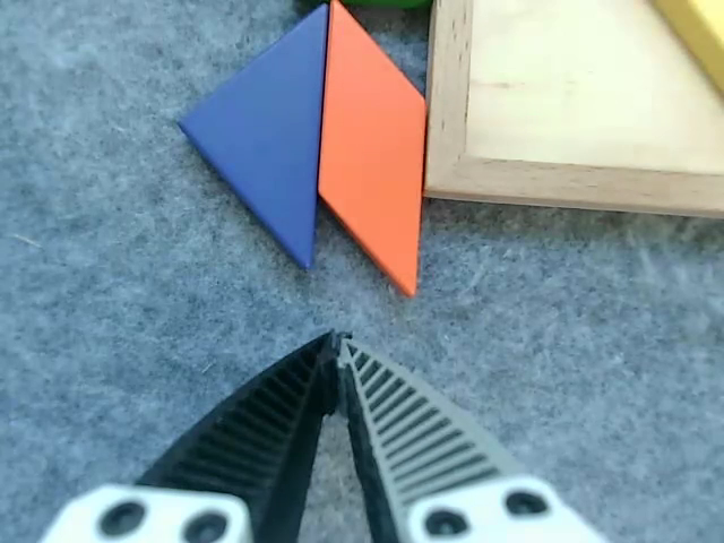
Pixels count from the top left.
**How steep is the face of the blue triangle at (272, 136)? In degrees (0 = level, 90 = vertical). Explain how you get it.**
Normal (right, down, forward): [0.08, -0.04, -1.00]
Up: [0.07, -0.04, -1.00]
Result: 0 deg

